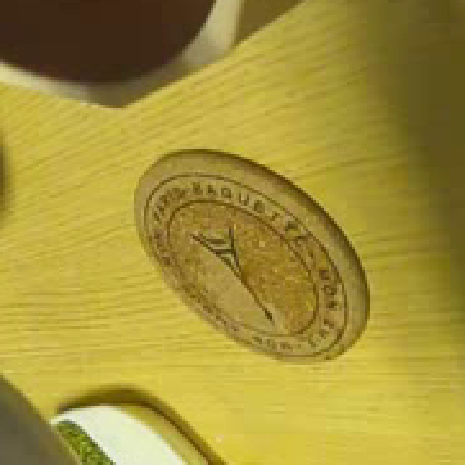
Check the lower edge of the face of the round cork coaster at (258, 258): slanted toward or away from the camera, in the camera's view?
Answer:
away
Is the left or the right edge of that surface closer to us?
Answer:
right
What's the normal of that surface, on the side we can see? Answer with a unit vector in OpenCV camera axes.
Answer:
[-0.53, 0.59, -0.61]
